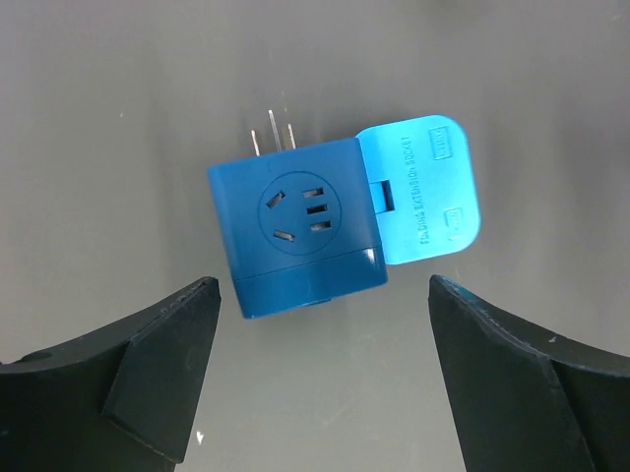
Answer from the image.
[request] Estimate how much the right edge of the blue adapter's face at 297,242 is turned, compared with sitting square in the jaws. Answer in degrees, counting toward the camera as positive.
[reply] -9
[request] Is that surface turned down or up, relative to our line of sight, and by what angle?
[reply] 3° down.
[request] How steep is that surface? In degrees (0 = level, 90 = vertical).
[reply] 1°.
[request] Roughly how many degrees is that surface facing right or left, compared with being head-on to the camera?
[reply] 4° right.
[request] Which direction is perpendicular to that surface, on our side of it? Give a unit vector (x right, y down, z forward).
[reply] (0.12, 0.04, -0.99)
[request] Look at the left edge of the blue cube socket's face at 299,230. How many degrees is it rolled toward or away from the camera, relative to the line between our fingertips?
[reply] 9° toward.
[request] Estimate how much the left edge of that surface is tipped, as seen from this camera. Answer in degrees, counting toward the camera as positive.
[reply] 4
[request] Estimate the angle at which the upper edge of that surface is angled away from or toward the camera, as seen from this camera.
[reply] 1° toward.
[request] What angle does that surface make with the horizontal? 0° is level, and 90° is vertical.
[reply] 1°.
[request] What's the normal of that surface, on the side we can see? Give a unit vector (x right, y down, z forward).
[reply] (0.12, 0.03, -0.99)
